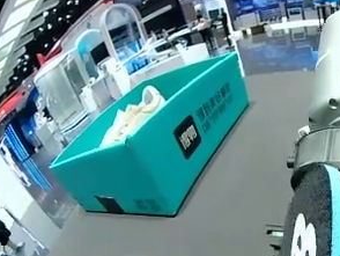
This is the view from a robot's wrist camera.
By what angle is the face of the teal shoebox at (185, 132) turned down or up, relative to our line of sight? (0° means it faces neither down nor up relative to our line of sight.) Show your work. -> Normal (right, down, forward): [0.73, -0.11, -0.67]
Result: 8 deg up
